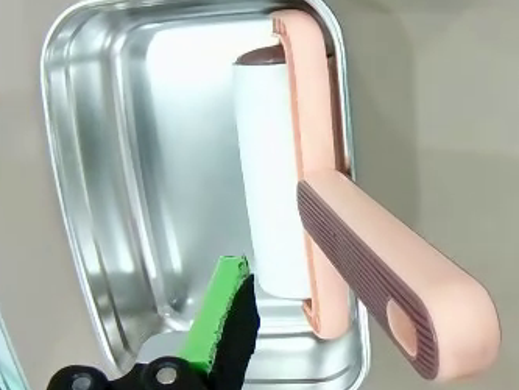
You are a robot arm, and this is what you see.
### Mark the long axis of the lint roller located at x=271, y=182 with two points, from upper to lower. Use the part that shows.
x=258, y=63 and x=288, y=301

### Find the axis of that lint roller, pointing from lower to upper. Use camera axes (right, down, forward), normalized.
[-0.13, -0.93, -0.34]

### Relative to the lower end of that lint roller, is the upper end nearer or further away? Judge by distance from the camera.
Nearer

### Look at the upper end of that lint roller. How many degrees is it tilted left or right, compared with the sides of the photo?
7 degrees left

